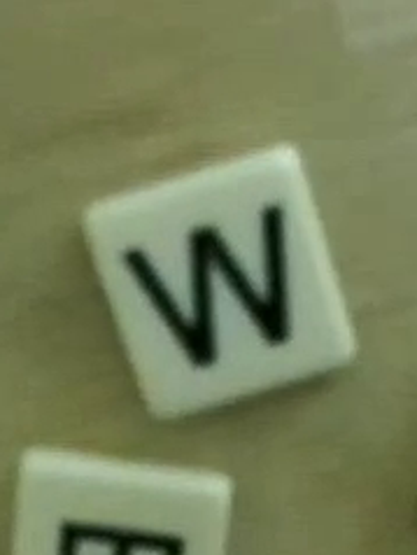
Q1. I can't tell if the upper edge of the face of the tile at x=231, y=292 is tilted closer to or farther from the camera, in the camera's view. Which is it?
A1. Closer to the camera.

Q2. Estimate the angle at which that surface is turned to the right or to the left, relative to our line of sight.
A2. To the left by 2°.

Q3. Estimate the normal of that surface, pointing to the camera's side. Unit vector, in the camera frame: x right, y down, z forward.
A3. [-0.05, 0.21, -0.98]

